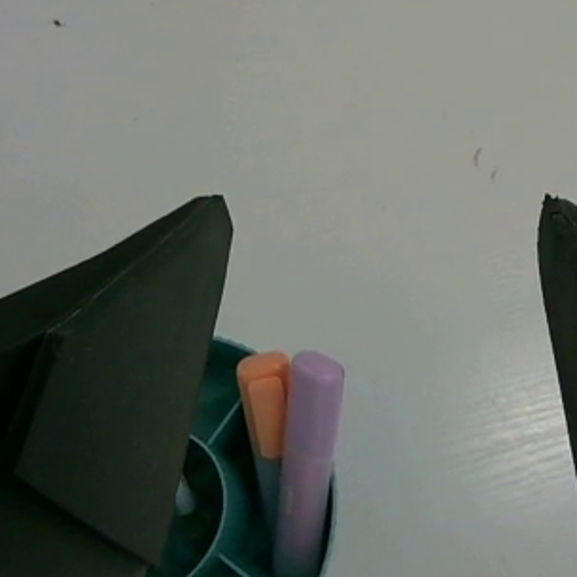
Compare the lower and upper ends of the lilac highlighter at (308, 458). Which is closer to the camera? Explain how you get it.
Ends: upper (318, 352); lower (297, 576)
Axis, lower to upper (right, down, forward): [0.06, -0.91, -0.41]
Result: The upper end

